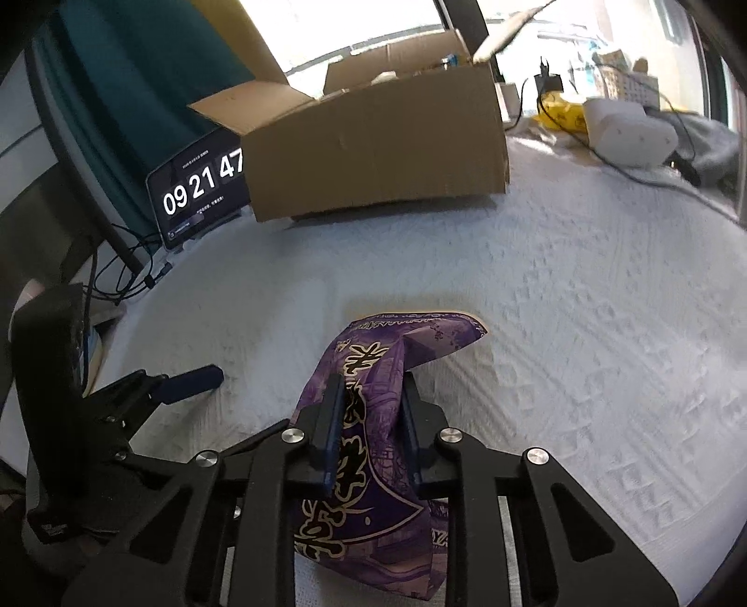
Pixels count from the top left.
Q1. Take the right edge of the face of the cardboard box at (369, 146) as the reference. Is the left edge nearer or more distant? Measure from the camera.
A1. more distant

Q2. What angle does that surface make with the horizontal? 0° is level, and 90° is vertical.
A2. 68°

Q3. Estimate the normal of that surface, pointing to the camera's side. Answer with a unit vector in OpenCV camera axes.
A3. [-0.34, 0.46, -0.82]

